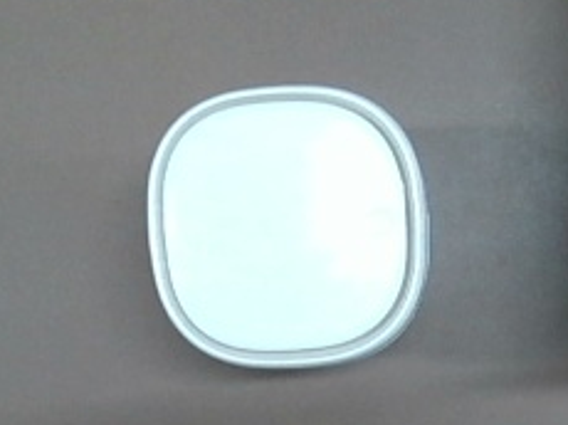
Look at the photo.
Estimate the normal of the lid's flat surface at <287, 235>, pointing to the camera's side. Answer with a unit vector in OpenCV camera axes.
(-0.10, -0.10, -0.99)

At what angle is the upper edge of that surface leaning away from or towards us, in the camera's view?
4° away.

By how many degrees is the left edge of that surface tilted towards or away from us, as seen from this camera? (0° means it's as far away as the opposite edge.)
5° away.

